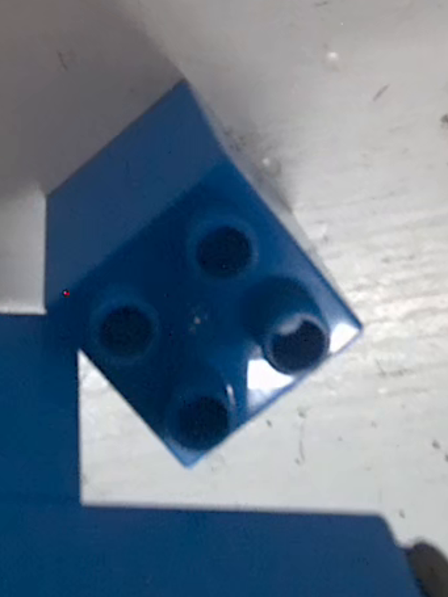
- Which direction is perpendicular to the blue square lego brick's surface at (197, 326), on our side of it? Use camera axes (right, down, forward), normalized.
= [0.17, 0.38, -0.91]
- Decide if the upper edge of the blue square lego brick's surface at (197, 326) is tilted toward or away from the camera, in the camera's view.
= toward the camera
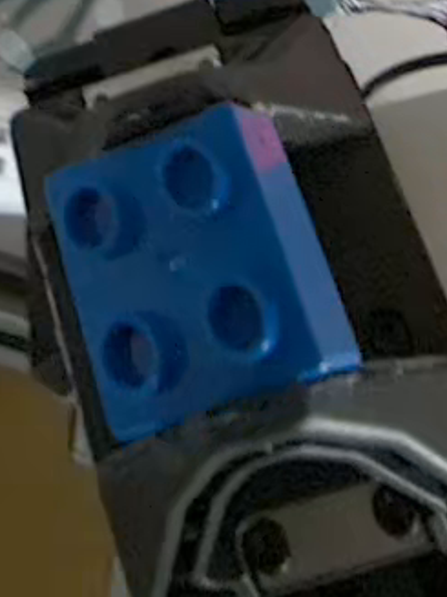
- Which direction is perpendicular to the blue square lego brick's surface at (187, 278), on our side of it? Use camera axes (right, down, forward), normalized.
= [-0.16, -0.01, -0.99]
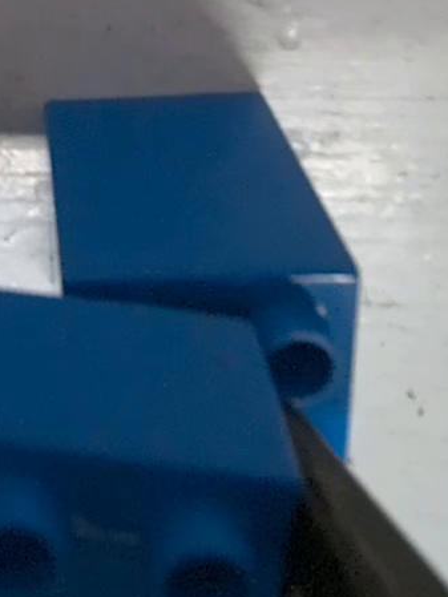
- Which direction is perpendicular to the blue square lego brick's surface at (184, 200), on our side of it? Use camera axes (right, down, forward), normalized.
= [0.08, -0.74, -0.67]
